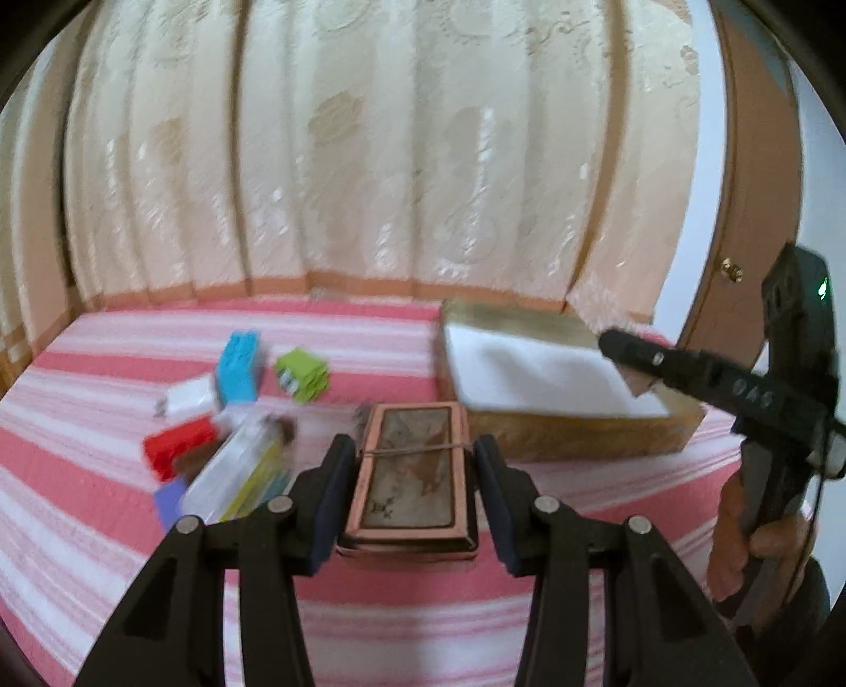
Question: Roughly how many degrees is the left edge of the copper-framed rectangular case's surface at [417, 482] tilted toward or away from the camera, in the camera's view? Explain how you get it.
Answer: Normal (right, down, forward): [-0.09, -0.90, -0.43]
Result: 7° away from the camera.

